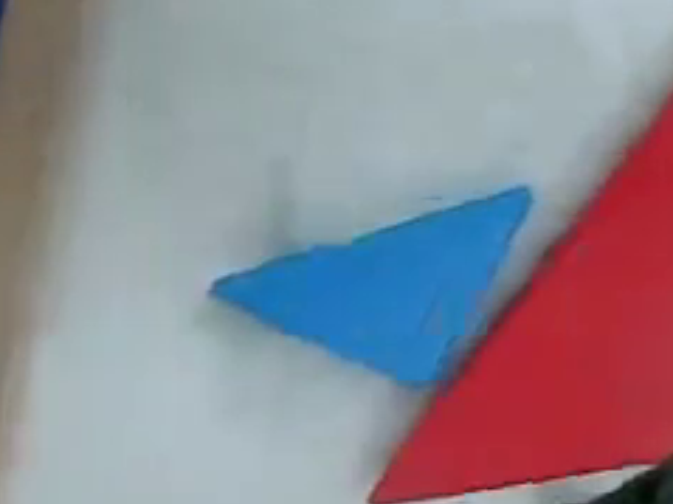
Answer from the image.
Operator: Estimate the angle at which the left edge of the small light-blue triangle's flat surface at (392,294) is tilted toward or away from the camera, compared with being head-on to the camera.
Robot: 7 deg away from the camera
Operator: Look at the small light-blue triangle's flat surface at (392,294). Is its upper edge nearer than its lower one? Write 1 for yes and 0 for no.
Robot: 1
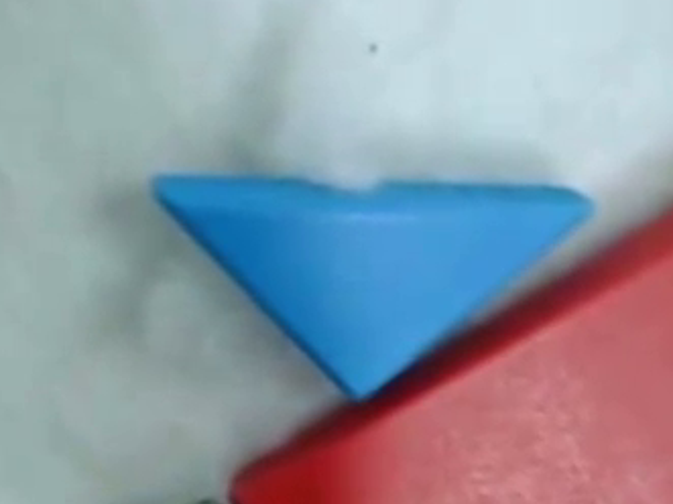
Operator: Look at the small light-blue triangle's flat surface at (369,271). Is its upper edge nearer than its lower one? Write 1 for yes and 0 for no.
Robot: 1
